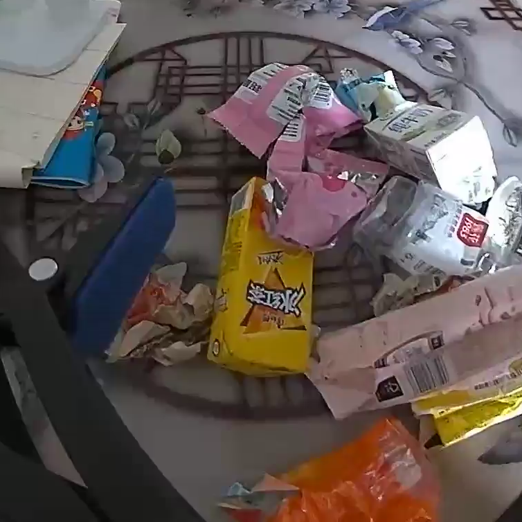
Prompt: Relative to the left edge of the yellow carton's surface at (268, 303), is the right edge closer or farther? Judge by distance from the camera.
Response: farther

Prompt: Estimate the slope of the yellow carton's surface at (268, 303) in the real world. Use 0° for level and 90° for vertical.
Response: 31 degrees

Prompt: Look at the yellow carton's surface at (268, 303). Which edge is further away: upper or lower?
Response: upper

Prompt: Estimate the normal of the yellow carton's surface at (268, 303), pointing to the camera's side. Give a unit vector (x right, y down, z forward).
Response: [0.49, -0.29, -0.82]

